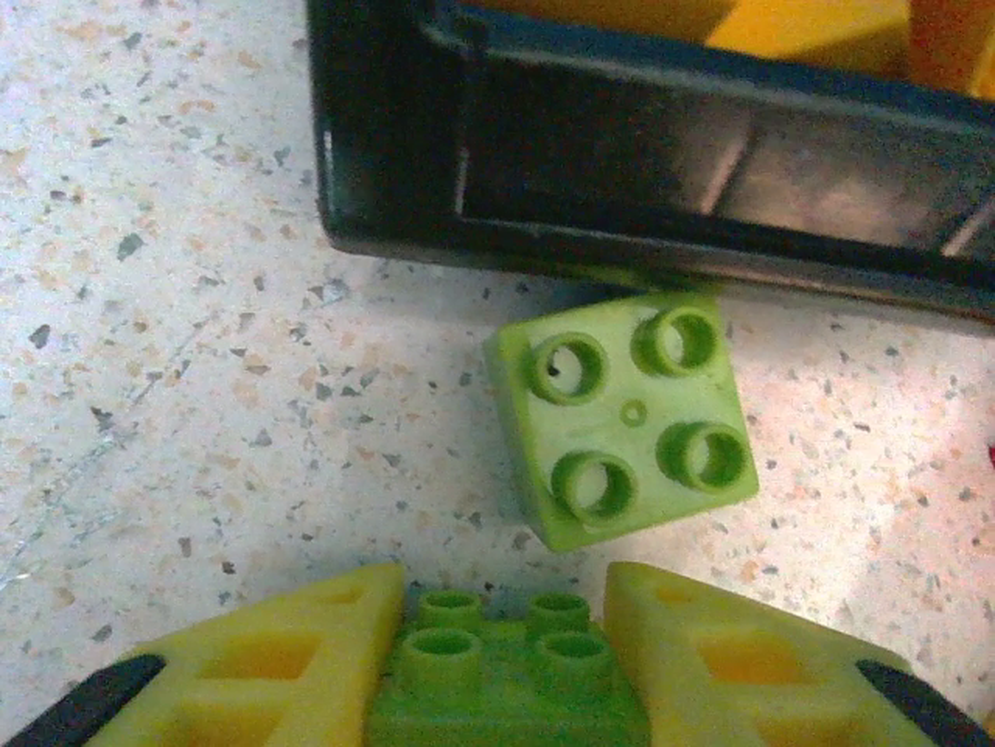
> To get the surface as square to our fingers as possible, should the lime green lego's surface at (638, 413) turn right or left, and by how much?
Turn it left by 9 degrees
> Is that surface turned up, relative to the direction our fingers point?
Yes
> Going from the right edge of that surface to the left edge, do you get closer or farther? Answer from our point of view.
Closer
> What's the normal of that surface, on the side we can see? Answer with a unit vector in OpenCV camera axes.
[0.12, -0.03, -0.99]
